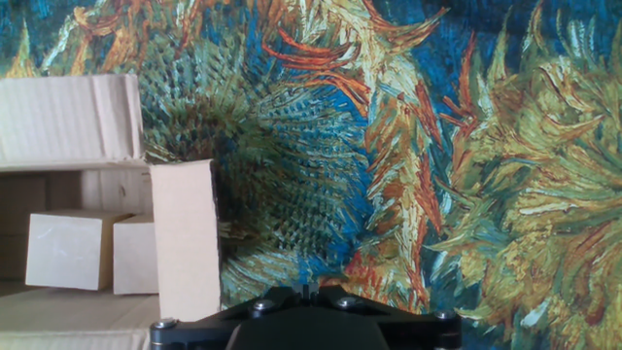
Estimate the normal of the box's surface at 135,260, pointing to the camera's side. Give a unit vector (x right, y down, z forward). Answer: x=-0.03, y=-0.01, z=-1.00
